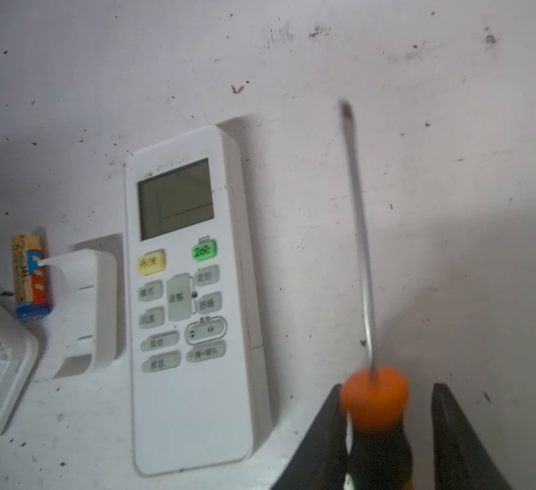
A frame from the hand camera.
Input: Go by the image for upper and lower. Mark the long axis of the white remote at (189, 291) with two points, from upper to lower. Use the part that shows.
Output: (179, 121) and (200, 479)
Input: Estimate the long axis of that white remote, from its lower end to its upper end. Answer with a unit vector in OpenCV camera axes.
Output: [-0.11, -0.96, 0.24]
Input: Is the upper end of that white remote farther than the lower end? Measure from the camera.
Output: Yes.
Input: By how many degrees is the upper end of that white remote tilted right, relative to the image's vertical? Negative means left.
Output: -3
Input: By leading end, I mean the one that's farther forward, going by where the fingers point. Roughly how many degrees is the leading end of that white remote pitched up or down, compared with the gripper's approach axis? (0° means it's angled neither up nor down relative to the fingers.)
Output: Up by 52 deg.
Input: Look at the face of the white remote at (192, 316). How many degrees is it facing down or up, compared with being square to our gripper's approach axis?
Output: Up by 36 deg.
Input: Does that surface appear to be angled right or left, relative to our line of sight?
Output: Left.
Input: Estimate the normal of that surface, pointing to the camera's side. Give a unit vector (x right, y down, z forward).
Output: [-0.56, -0.14, -0.81]
